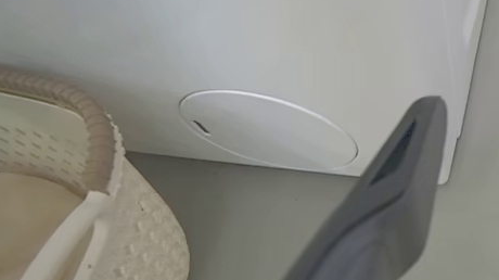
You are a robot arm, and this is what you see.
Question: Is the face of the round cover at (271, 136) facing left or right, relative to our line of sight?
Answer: left

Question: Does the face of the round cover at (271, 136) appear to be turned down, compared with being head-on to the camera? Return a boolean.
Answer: true

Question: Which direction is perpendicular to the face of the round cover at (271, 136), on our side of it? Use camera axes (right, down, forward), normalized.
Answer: [-0.32, 0.87, -0.37]

